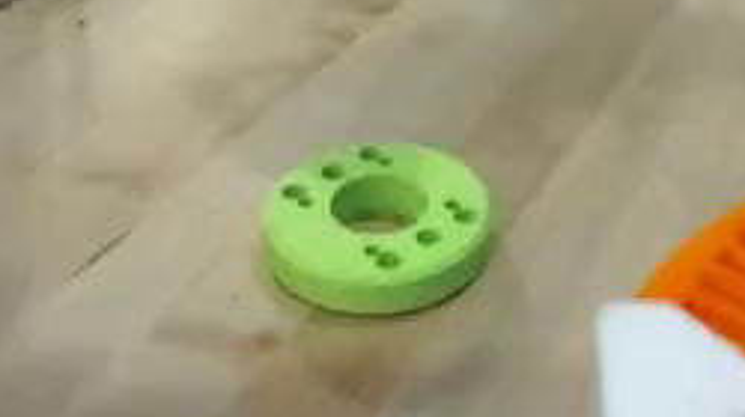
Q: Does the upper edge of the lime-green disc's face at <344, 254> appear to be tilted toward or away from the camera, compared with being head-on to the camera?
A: away
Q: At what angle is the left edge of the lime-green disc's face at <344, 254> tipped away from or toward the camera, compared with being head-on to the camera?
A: 7 deg away
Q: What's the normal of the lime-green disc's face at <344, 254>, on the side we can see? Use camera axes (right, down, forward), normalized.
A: x=-0.06, y=-0.78, z=-0.62
